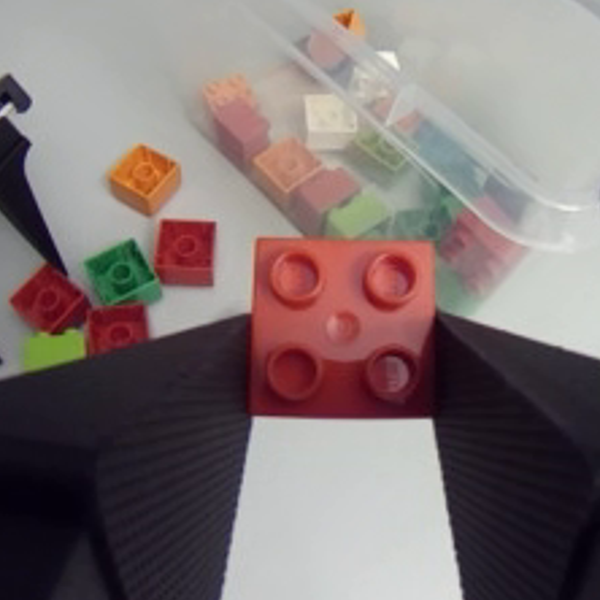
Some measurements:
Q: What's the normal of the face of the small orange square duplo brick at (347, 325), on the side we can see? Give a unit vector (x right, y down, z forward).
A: (-0.09, -0.06, -0.99)
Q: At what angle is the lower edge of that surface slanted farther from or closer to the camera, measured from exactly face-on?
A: Closer by 1°
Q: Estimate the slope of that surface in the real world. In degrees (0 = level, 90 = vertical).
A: 26°
